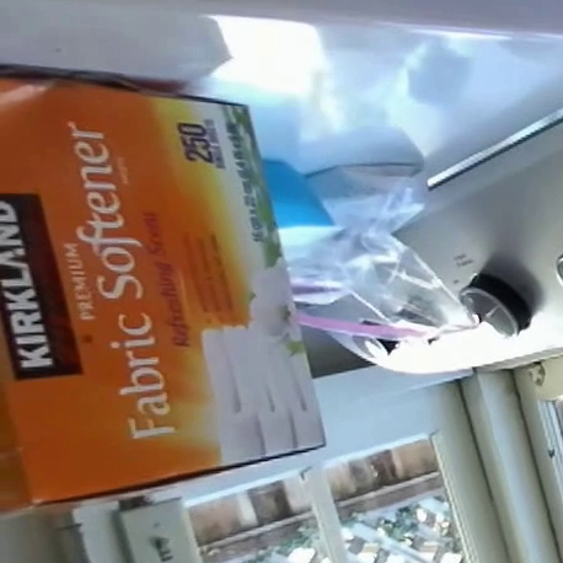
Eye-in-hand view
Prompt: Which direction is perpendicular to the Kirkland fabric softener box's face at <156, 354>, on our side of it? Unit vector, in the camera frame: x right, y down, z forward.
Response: [0.48, -0.22, -0.85]

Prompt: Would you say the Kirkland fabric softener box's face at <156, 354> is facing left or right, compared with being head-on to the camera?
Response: right

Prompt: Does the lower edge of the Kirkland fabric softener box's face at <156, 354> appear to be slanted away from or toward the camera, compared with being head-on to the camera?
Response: toward

